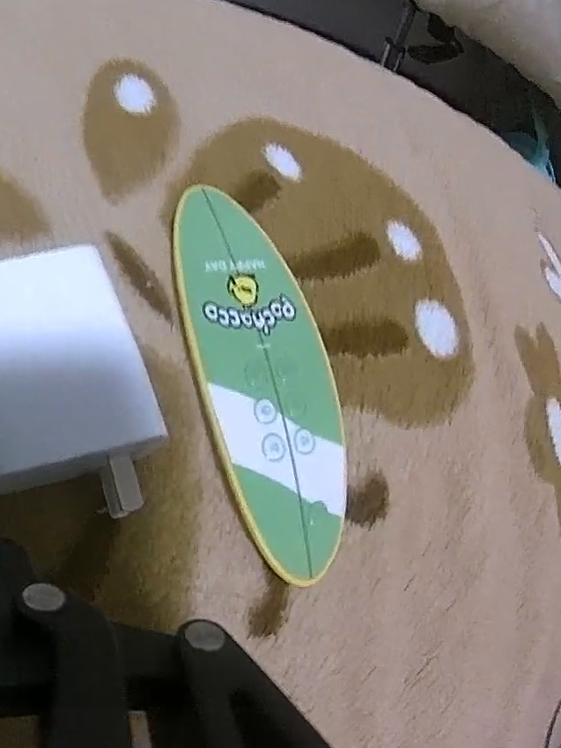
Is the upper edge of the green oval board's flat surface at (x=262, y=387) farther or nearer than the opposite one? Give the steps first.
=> Normal (right, down, forward): (0.46, -0.41, -0.79)
Result: farther
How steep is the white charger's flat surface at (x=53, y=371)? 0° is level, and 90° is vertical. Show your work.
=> Normal (right, down, forward): (0.51, -0.36, -0.78)
Up: (0.50, -0.44, -0.74)
Result: 5 degrees
